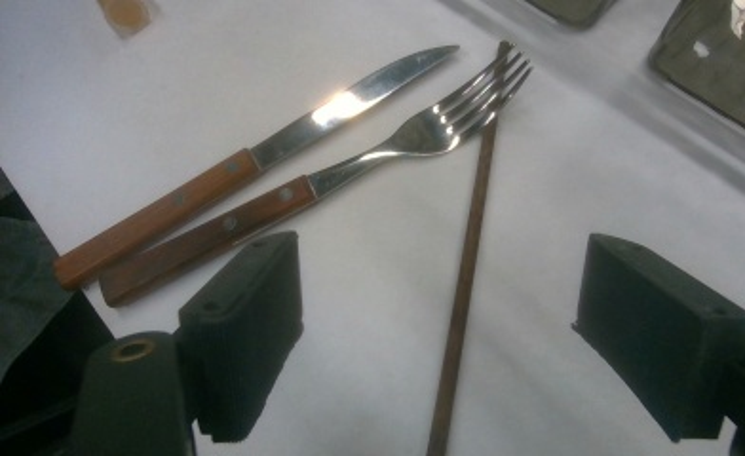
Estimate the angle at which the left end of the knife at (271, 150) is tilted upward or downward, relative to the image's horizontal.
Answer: 31 deg downward.
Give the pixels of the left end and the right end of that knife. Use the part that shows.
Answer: (56, 280) and (454, 42)
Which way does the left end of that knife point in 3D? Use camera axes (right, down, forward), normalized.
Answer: (-0.84, 0.54, -0.06)
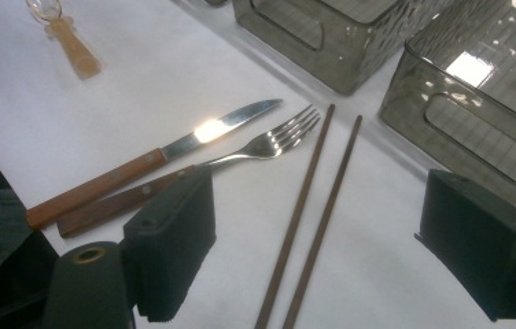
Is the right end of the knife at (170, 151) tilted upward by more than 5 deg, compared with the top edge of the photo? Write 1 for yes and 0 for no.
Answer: 1
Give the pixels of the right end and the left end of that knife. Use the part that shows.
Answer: (280, 97) and (27, 221)
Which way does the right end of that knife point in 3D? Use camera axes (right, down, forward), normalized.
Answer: (0.85, -0.48, 0.24)
